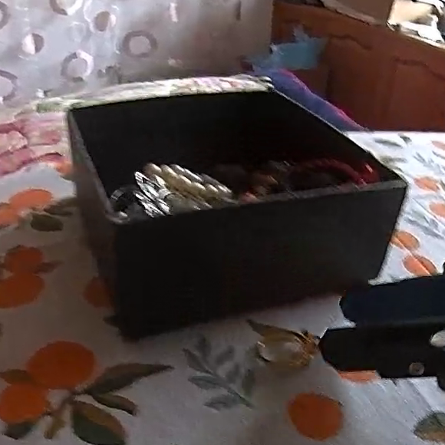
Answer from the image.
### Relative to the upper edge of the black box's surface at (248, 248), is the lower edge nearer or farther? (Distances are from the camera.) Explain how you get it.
Normal (right, down, forward): x=0.38, y=0.54, z=-0.76
Result: farther

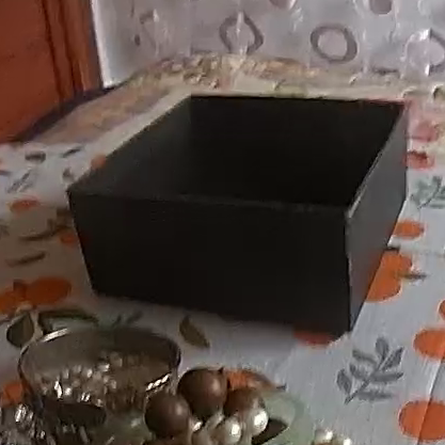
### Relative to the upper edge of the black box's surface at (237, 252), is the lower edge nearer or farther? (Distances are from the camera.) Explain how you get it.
Normal (right, down, forward): x=-0.41, y=0.48, z=-0.77
Result: farther

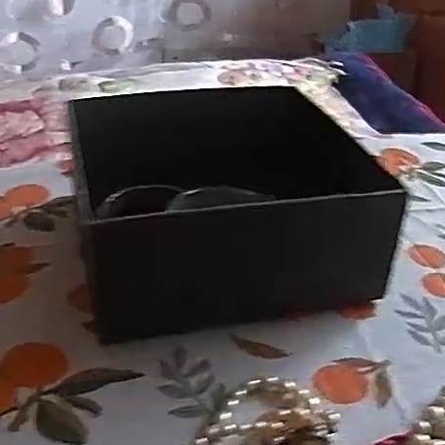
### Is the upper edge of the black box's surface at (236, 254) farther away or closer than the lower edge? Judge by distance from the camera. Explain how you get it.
Normal (right, down, forward): x=0.27, y=0.52, z=-0.81
Result: closer

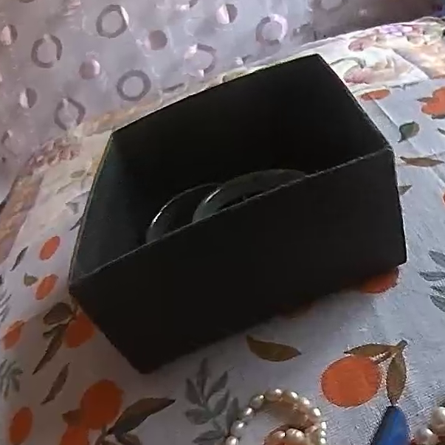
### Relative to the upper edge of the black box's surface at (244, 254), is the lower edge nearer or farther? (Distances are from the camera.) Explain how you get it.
Normal (right, down, forward): x=0.09, y=0.58, z=-0.81
Result: farther

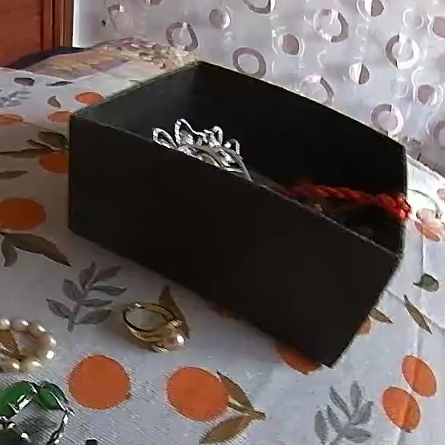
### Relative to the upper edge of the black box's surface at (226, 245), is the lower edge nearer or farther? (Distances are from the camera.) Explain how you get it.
Normal (right, down, forward): x=-0.38, y=0.45, z=-0.81
Result: farther

